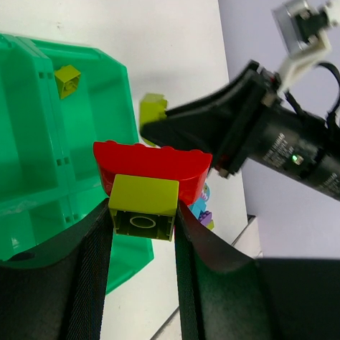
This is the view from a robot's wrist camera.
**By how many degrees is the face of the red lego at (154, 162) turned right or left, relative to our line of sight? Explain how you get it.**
Normal (right, down, forward): [0.05, -0.52, -0.85]
Result: Right by 1 degree

